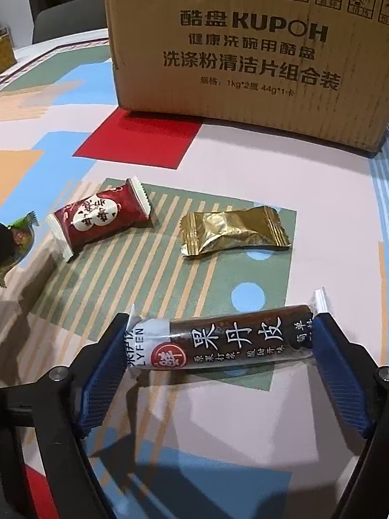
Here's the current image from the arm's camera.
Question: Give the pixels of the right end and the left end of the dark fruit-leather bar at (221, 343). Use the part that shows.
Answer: (316, 329) and (126, 348)

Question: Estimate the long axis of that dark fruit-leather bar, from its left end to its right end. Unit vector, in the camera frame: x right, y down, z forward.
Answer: [1.00, -0.05, 0.08]

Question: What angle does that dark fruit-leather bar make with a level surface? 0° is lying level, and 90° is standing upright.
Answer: 6 degrees

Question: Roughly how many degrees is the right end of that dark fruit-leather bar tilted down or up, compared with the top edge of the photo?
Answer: 6 degrees up

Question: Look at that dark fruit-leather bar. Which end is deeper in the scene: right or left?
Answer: the right end

